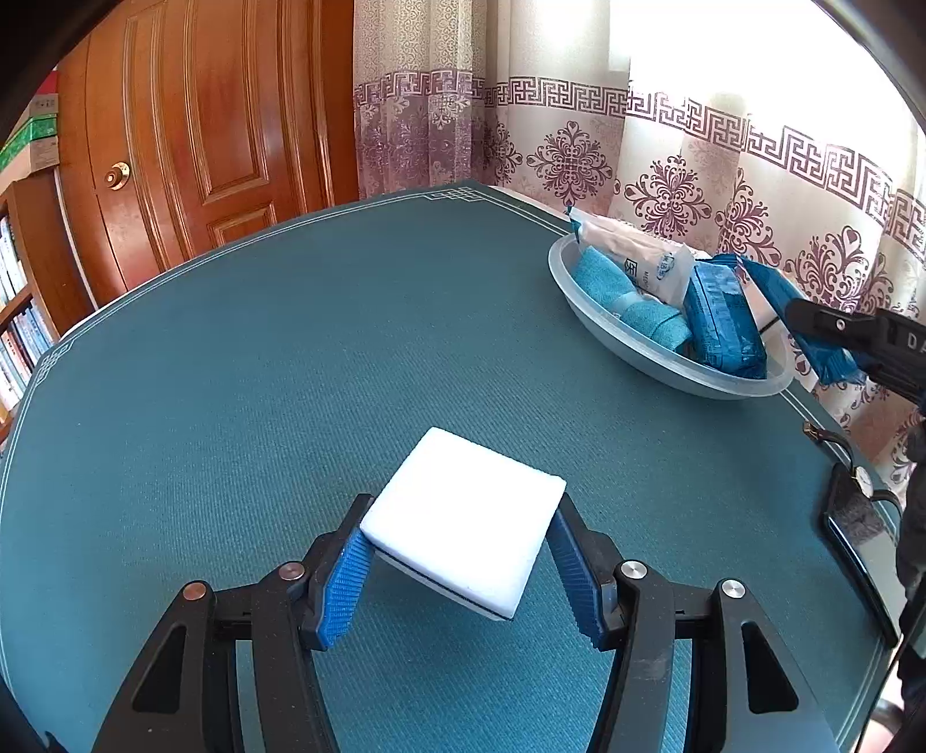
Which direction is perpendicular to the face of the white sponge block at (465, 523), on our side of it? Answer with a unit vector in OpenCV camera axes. [0.05, -0.67, -0.74]
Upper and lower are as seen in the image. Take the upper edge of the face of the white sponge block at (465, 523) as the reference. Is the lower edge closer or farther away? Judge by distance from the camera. Closer.
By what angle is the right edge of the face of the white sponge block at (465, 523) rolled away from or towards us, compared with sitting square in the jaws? 3 deg away from us.
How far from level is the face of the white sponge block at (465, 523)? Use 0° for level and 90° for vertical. 4 deg.
